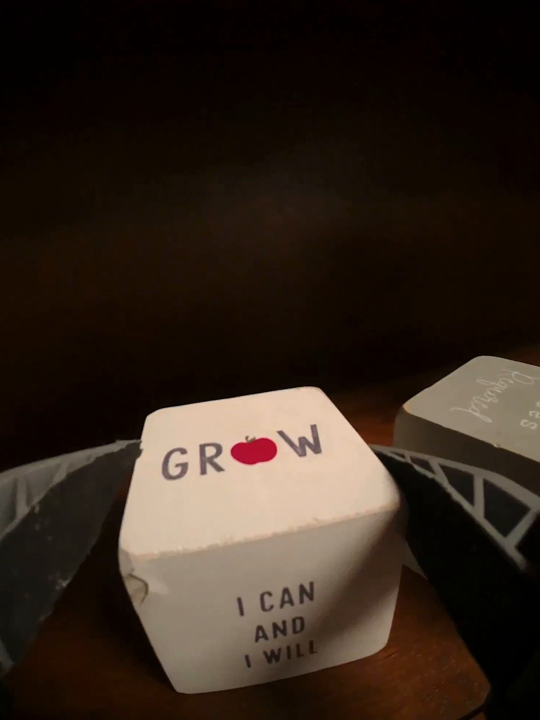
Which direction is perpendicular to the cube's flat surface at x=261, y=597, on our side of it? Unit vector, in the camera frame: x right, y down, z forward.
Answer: [0.23, 0.31, -0.92]
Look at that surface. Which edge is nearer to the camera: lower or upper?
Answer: Upper.
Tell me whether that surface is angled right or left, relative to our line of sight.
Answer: Right.
